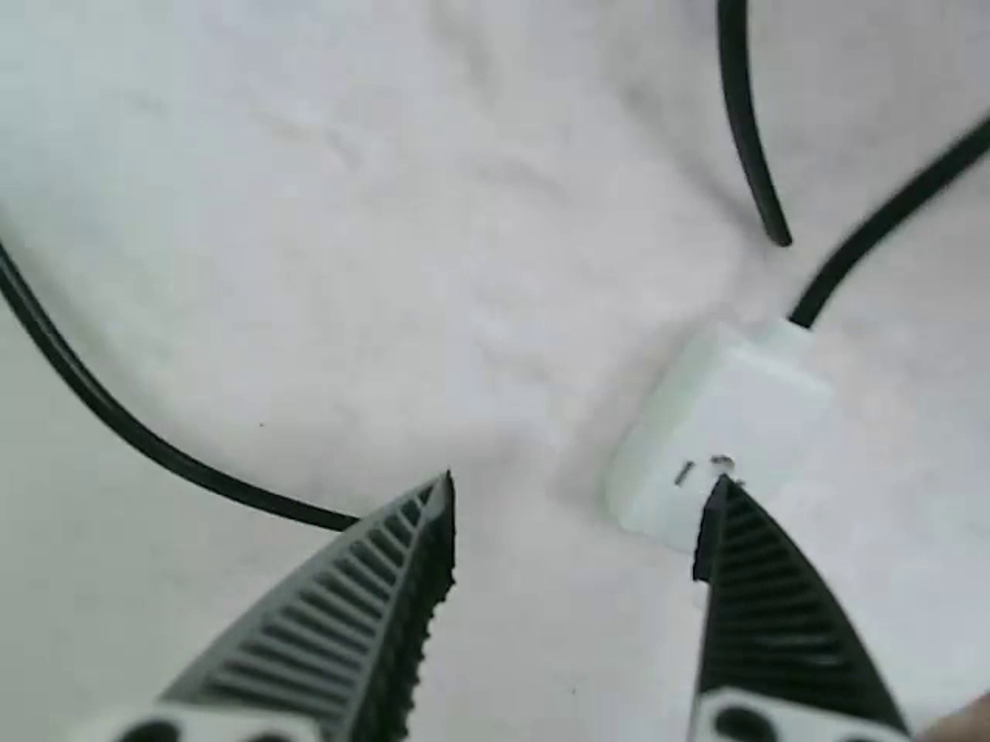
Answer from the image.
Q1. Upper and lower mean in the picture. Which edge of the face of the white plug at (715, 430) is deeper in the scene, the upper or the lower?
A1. Lower

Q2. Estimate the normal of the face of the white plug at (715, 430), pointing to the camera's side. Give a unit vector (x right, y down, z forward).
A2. [0.00, 0.40, -0.92]

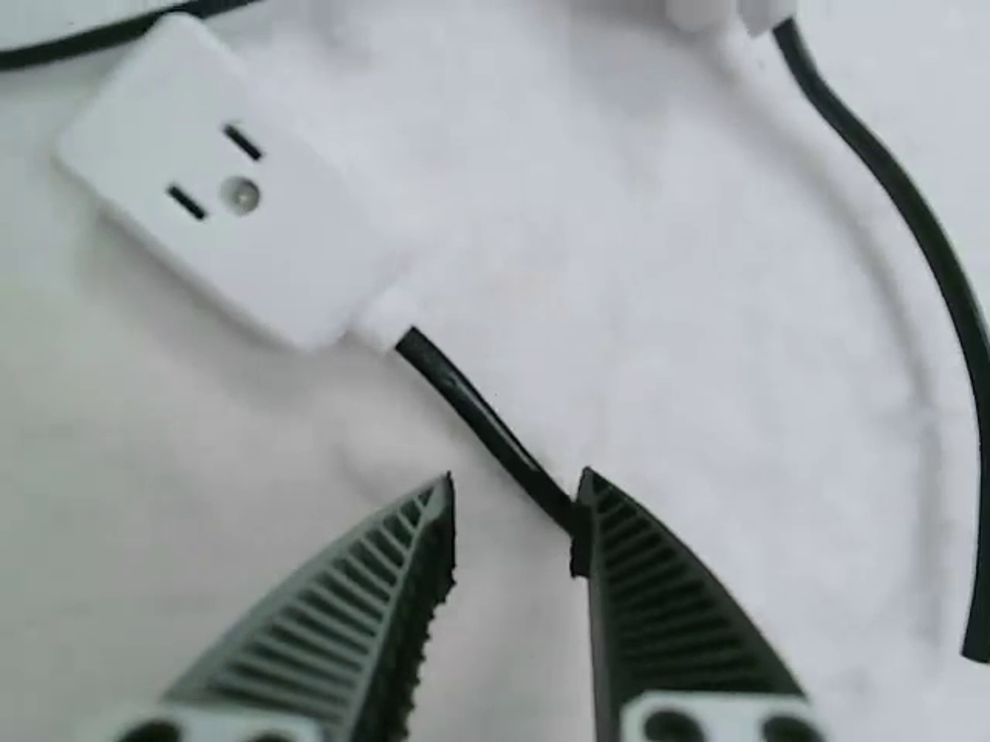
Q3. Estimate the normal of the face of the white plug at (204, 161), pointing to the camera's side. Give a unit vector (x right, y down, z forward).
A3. [0.10, 0.11, -0.99]

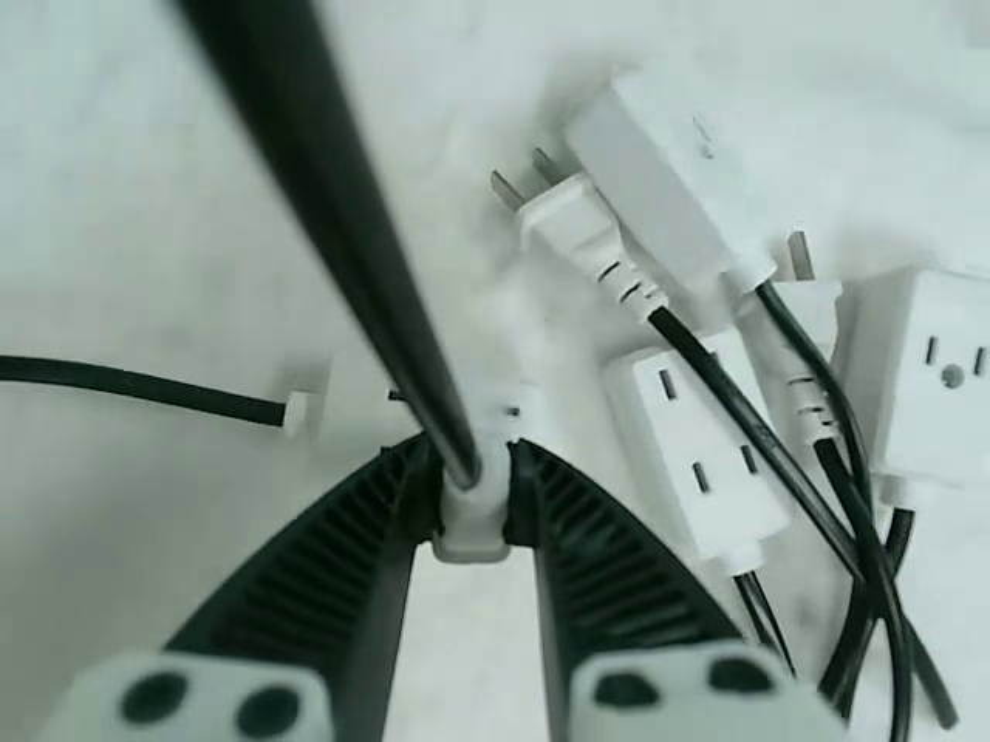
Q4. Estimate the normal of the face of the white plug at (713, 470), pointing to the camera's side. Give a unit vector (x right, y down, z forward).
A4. [0.06, -0.05, -1.00]

